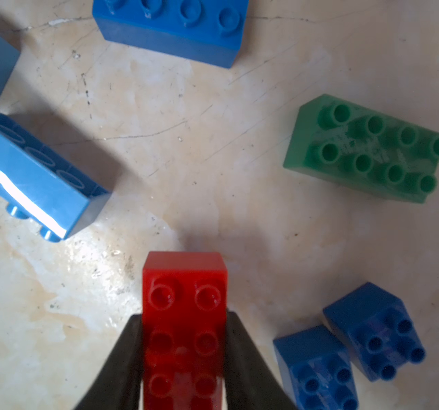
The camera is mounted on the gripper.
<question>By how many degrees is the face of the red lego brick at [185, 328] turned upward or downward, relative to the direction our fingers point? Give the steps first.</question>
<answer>Normal (right, down, forward): (0.18, 0.06, -0.98)
Fingers: (-0.14, -0.46, 0.88)
Result: up by 24 degrees</answer>
